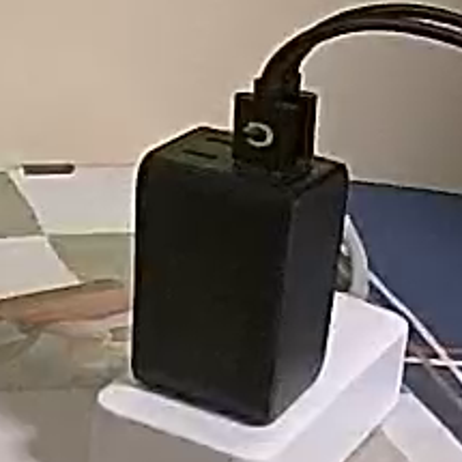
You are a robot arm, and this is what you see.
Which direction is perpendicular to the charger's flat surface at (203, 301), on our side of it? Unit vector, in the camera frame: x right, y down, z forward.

(-0.37, 0.31, -0.87)

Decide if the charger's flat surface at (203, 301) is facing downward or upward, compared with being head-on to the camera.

Down

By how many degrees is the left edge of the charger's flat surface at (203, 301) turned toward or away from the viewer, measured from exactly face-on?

Away by 25 degrees

